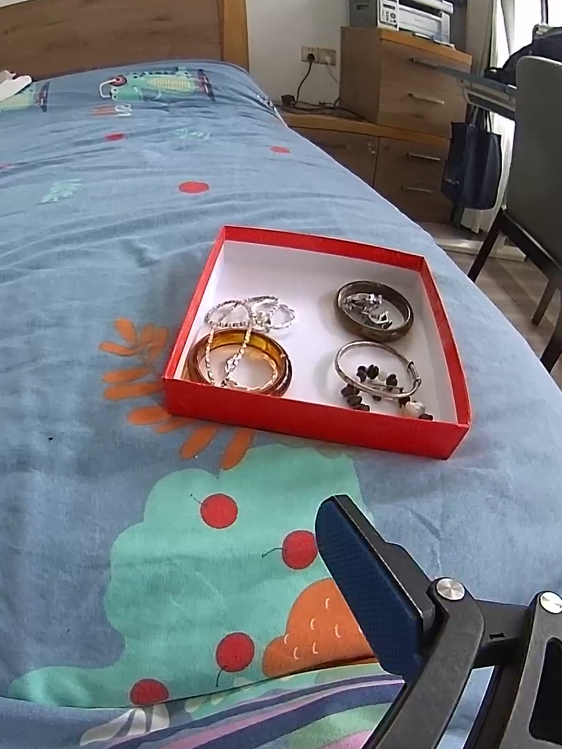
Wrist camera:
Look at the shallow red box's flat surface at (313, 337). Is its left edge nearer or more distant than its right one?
nearer
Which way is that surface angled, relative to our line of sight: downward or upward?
upward
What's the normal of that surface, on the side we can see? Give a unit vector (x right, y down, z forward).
x=0.10, y=-0.68, z=-0.73
